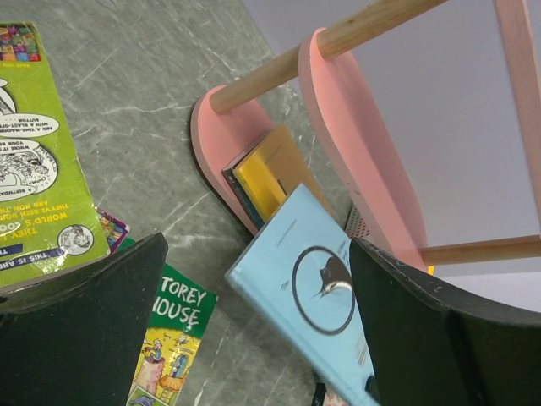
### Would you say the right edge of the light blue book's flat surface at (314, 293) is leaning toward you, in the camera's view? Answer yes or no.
no

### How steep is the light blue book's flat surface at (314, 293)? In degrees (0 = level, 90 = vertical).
15°

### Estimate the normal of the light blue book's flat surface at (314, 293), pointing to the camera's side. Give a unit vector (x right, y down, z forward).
x=0.59, y=-0.30, z=-0.75

